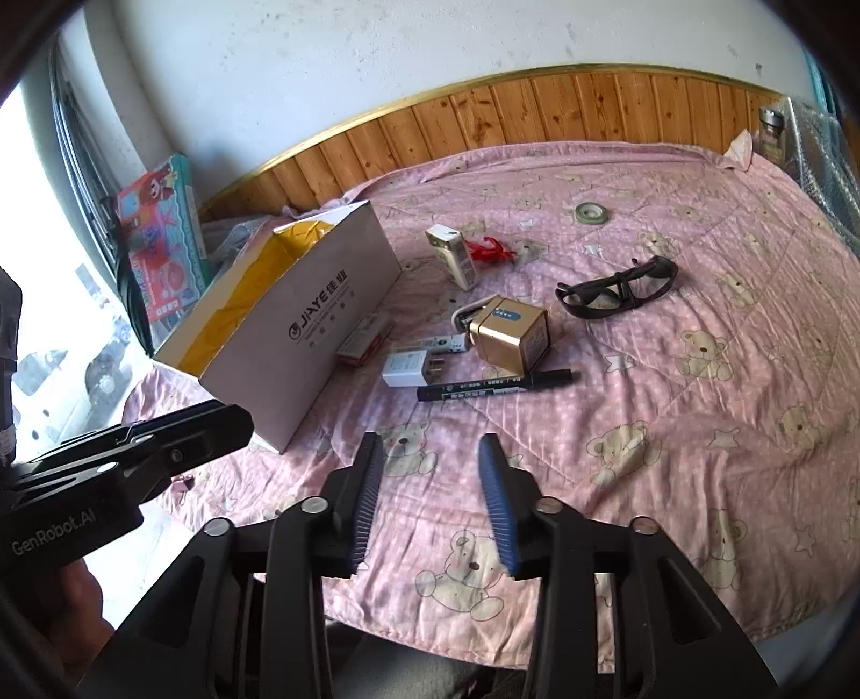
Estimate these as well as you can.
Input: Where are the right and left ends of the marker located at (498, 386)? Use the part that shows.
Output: (578, 375) and (416, 395)
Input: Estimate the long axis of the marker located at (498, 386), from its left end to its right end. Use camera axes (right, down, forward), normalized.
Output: (0.93, -0.15, -0.32)
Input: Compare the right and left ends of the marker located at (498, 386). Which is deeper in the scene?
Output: left
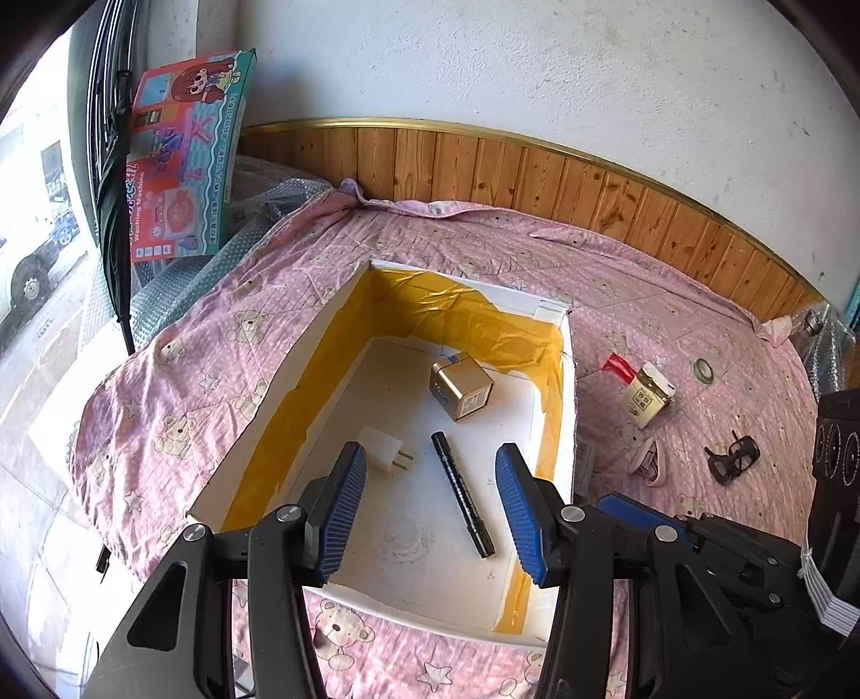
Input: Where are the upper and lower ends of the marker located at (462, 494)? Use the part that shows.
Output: (435, 432) and (489, 556)
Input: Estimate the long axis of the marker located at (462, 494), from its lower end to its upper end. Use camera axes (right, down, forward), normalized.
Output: (-0.35, -0.71, 0.61)
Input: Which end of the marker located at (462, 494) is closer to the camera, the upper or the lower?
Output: lower
